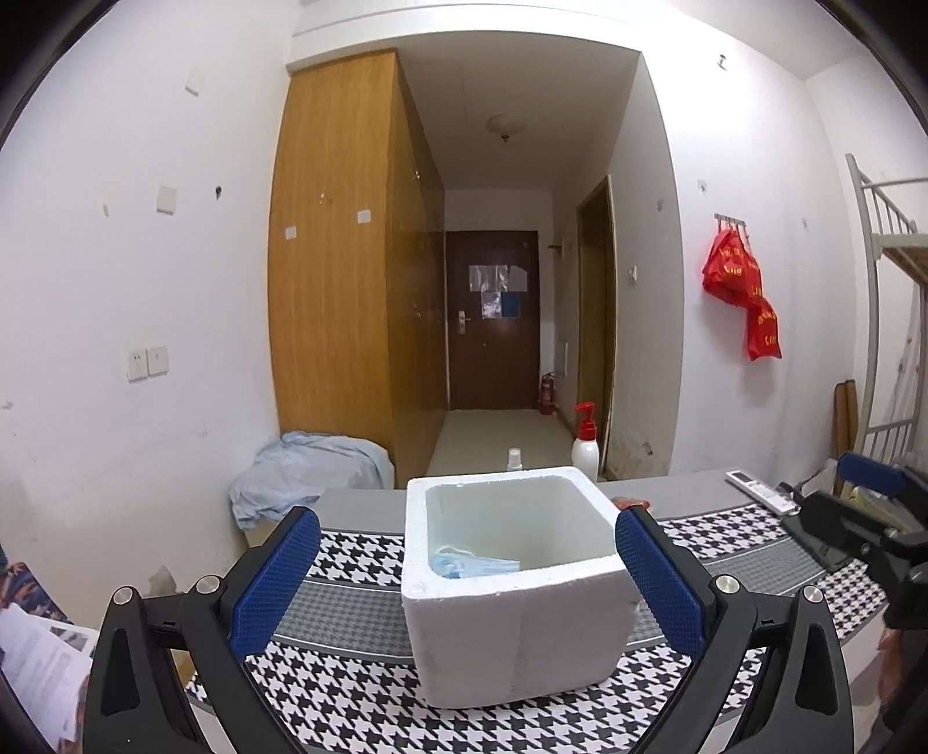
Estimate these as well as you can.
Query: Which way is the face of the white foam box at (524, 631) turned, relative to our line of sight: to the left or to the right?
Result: Right.
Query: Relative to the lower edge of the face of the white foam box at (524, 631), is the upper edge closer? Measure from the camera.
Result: Yes.
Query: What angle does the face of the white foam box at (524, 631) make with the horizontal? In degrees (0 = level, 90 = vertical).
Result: 90°.
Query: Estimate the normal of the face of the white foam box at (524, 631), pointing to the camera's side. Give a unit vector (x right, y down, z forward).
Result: x=0.10, y=0.16, z=-0.98
